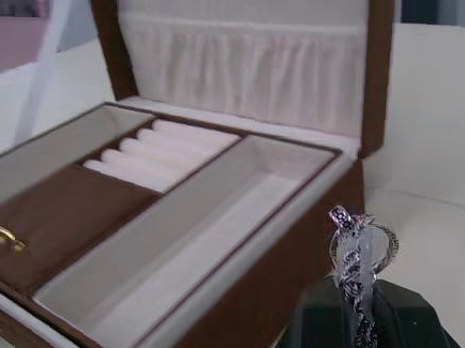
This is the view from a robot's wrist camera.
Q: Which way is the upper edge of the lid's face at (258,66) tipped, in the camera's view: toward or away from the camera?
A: toward the camera
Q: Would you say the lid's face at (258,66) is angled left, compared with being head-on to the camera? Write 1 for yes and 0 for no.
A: 1
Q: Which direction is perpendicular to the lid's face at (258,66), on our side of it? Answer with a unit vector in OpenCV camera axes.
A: (-0.69, 0.31, -0.66)
